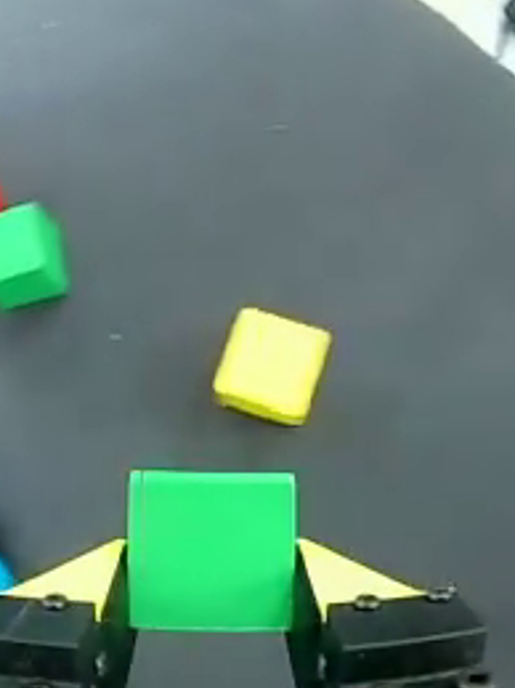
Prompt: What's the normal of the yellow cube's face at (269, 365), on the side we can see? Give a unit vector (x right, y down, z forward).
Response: x=-0.03, y=-0.26, z=-0.97

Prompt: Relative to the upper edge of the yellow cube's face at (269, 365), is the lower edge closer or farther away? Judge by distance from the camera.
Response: closer

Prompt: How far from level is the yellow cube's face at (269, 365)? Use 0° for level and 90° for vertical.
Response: 1 deg

